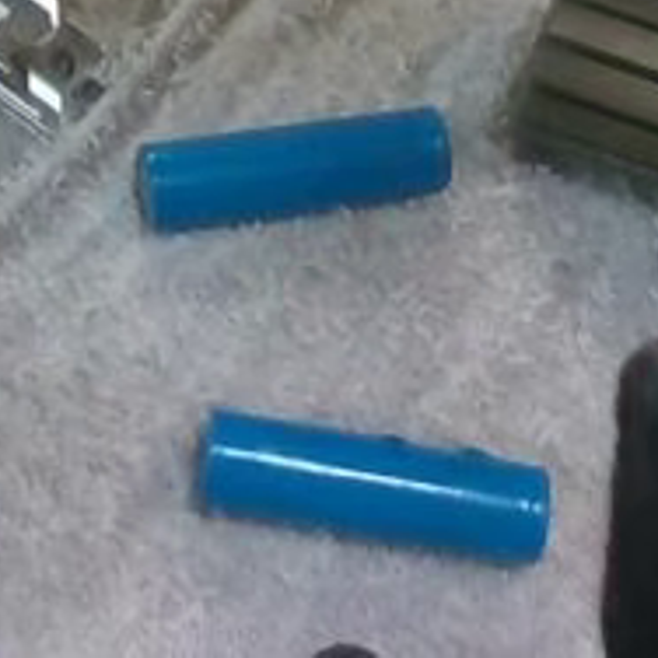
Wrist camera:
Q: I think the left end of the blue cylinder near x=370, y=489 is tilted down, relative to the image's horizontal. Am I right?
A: no
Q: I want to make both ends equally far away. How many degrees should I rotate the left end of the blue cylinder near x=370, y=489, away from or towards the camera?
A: turn it away from the camera by 6 degrees
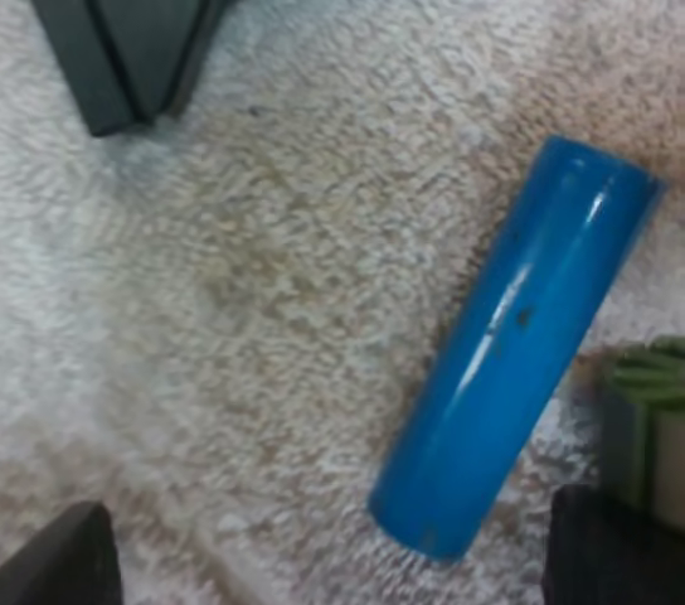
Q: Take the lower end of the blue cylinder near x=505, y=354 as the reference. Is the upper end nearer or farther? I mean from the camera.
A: nearer
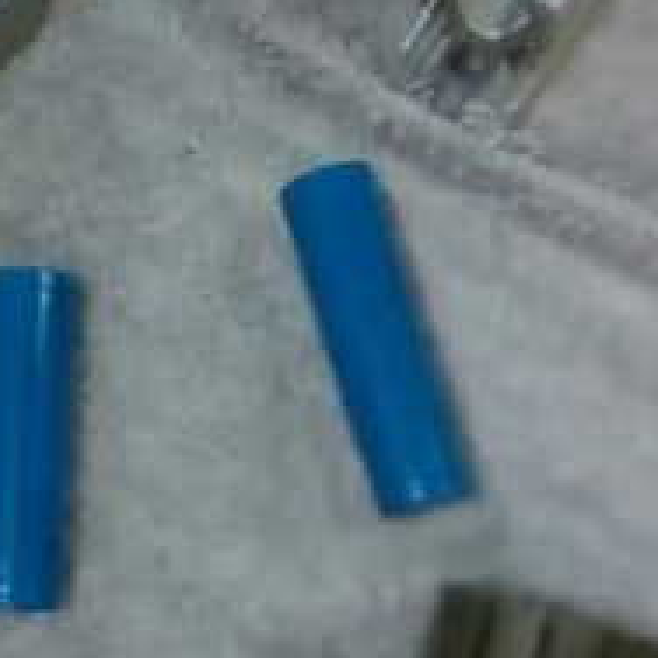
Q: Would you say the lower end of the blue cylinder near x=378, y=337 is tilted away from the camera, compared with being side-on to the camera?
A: no
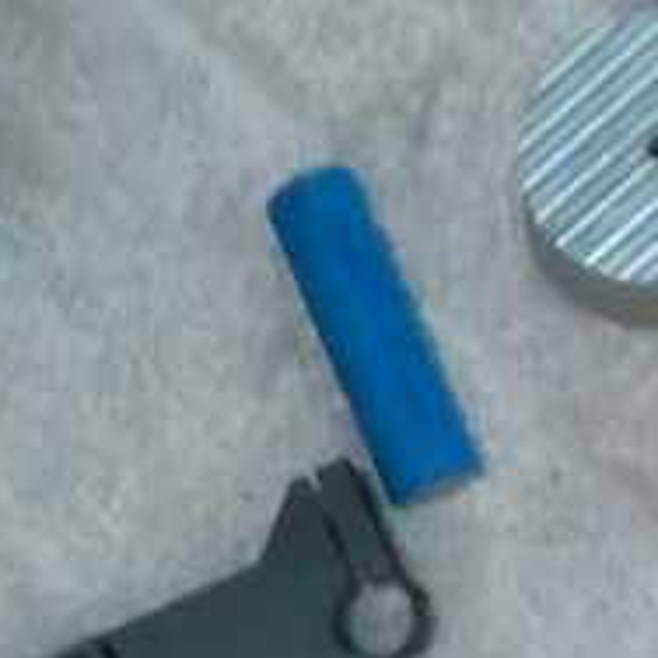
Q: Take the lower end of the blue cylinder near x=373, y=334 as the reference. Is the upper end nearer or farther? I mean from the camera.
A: farther
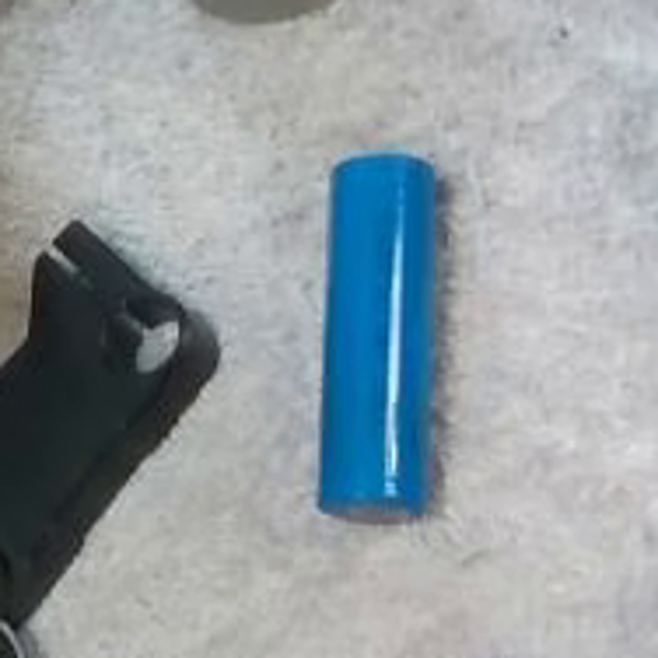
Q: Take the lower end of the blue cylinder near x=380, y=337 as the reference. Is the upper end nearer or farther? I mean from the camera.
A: farther
